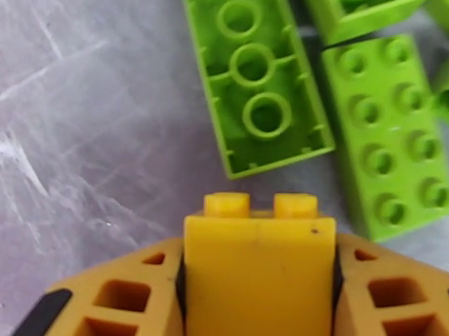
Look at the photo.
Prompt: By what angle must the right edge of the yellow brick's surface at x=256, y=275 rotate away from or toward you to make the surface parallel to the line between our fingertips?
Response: turn it 5 degrees away from me

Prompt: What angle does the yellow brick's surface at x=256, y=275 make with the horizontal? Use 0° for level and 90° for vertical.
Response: 7 degrees

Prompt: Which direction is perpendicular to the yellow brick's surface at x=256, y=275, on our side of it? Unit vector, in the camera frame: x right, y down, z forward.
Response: x=-0.17, y=-0.04, z=-0.99

